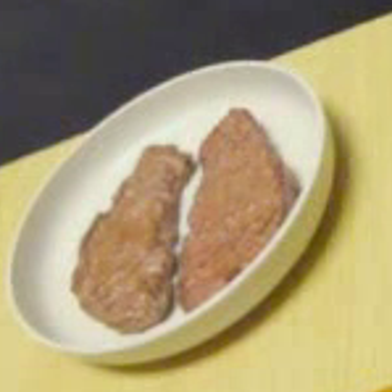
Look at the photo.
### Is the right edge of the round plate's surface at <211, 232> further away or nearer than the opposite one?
nearer

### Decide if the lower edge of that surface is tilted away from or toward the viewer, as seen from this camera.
toward

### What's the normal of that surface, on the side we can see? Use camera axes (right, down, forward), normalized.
x=-0.59, y=-0.59, z=-0.56

